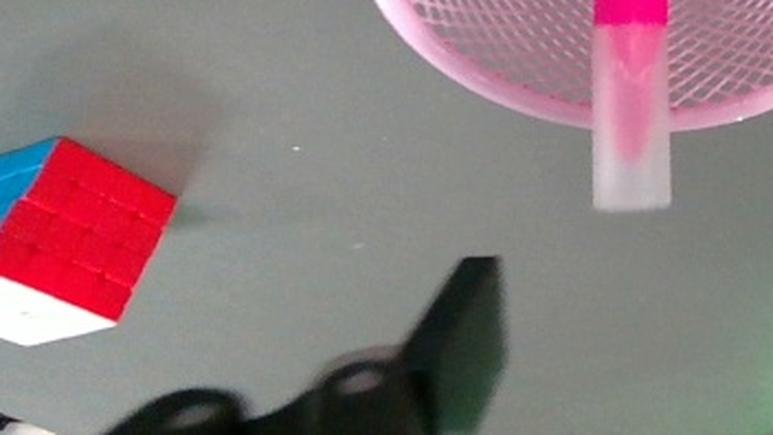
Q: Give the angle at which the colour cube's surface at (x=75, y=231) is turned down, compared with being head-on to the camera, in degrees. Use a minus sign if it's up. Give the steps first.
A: Normal (right, down, forward): [0.68, -0.18, -0.71]
Result: -11
